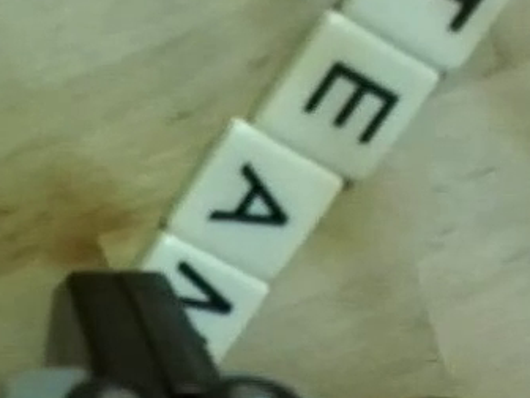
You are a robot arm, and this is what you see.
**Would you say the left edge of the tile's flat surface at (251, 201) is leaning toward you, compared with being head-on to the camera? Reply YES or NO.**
YES

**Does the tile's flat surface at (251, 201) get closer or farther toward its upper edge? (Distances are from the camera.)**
closer

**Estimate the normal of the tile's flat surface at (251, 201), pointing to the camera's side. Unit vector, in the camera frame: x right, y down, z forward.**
(0.26, 0.33, -0.91)

